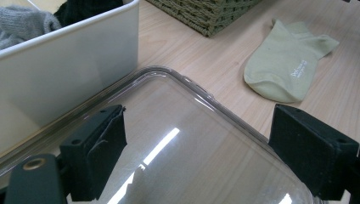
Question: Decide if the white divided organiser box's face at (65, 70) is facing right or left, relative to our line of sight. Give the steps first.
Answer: Normal (right, down, forward): [0.74, 0.63, -0.23]
Result: Right

